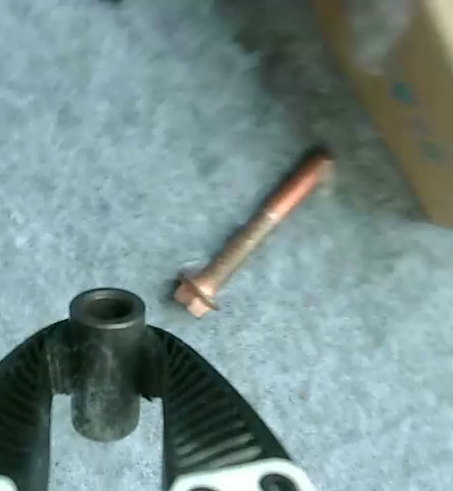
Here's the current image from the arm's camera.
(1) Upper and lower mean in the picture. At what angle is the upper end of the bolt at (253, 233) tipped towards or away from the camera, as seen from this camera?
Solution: 8° away
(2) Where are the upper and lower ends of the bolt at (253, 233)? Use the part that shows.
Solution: (329, 153) and (183, 307)
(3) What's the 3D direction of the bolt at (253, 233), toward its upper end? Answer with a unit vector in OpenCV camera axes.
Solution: [0.68, -0.73, 0.07]
